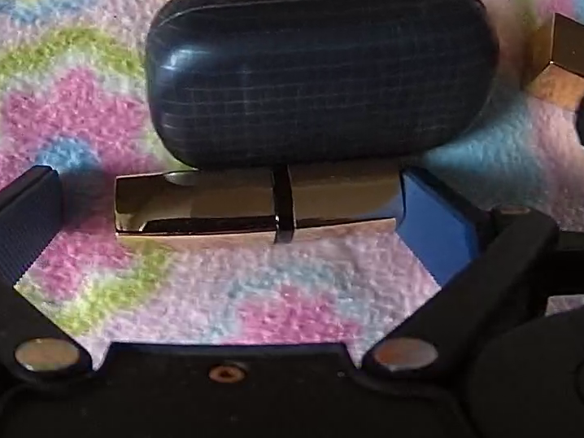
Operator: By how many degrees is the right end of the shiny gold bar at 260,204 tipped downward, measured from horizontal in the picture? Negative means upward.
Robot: -3
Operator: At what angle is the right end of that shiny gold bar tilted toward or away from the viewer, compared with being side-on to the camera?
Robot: Away from the viewer by 2 deg
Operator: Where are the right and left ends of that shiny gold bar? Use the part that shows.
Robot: 405,193 and 114,208
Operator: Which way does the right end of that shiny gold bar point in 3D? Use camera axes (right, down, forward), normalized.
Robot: [0.99, -0.06, 0.08]
